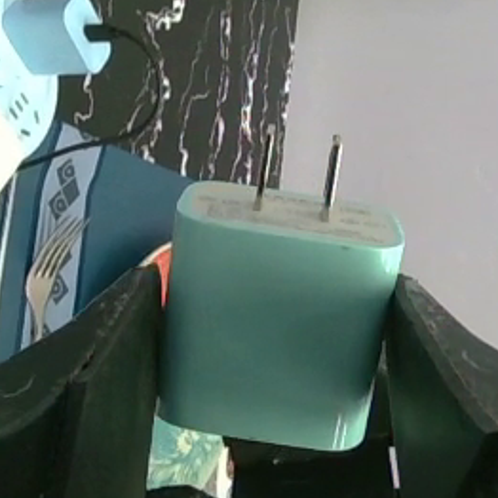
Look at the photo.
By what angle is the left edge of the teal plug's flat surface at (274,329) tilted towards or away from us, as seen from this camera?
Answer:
away by 3°
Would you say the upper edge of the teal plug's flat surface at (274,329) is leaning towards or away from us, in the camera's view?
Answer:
towards
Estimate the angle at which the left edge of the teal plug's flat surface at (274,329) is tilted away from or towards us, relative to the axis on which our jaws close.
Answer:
away by 2°
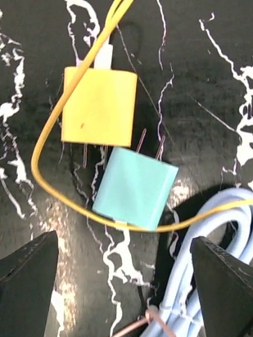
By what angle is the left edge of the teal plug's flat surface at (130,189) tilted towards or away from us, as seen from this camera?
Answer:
towards by 1°
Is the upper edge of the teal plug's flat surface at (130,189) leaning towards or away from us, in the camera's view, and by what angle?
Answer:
0°
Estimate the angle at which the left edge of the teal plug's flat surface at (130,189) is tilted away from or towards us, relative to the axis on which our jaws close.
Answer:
towards by 1°
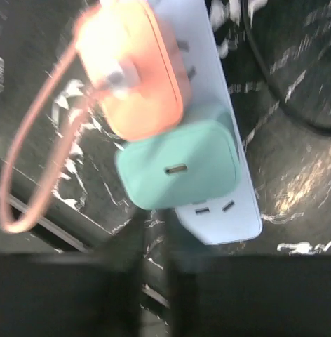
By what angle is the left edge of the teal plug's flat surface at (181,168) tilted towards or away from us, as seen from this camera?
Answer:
away by 7°
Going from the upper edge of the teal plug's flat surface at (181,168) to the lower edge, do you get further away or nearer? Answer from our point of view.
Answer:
further away
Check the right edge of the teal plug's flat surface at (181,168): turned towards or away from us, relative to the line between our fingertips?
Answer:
towards
